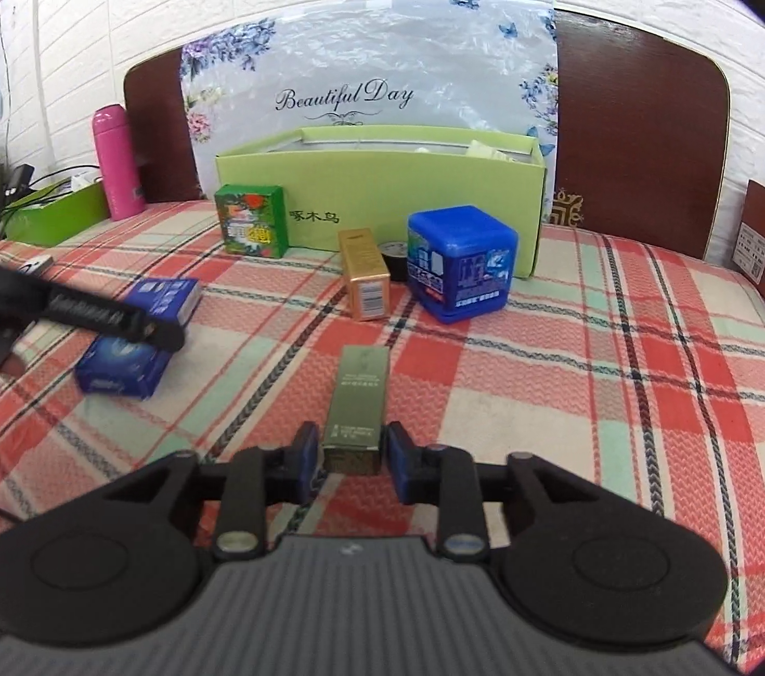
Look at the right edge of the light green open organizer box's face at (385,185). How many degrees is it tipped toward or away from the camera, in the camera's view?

19 degrees toward

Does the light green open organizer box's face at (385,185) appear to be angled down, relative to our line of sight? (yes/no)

yes

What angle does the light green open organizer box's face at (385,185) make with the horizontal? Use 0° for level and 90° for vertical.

88 degrees

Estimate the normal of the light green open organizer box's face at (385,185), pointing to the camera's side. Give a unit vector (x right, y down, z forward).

[-0.33, 0.61, -0.72]

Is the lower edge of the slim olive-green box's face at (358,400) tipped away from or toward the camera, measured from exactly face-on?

toward

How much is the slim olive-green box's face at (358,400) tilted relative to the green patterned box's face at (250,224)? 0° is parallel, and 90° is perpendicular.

89 degrees

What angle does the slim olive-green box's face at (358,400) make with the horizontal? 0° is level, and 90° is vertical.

1 degree

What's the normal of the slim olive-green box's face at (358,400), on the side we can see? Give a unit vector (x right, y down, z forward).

[-0.01, -0.78, -0.63]

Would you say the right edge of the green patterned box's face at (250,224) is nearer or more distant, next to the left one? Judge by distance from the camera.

nearer

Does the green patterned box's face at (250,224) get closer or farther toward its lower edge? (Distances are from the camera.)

farther

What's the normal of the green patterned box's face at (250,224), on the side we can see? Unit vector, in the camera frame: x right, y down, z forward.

[-0.28, 0.62, -0.73]

